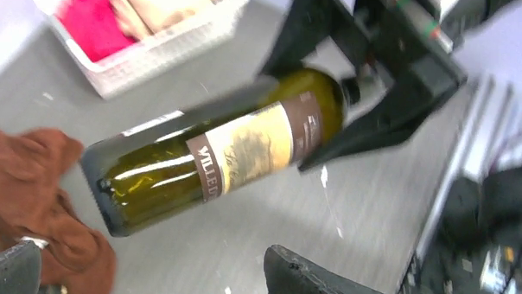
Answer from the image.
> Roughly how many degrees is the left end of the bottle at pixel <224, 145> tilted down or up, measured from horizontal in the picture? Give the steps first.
Ends: left <97, 204>; right <373, 77>
Result: 25° down
